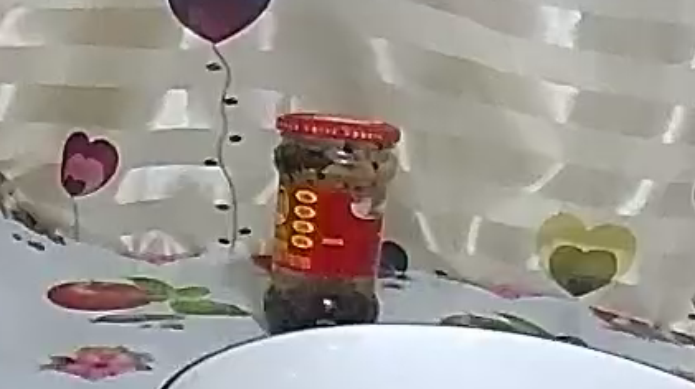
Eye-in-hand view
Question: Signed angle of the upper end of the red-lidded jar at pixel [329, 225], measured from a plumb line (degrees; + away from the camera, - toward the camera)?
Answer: -1

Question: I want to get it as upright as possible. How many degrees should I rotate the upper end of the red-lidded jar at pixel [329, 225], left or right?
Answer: 0°

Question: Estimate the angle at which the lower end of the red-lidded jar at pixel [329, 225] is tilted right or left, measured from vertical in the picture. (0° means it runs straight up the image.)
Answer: left by 5°

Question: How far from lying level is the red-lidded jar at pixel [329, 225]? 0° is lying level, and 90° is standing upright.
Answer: 89°

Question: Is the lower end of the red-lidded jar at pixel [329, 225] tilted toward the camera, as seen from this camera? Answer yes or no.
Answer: no

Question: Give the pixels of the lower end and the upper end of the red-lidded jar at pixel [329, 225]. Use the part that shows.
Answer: [318, 336] and [339, 116]

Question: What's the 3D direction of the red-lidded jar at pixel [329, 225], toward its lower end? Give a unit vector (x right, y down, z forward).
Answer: [-0.11, 0.98, 0.18]

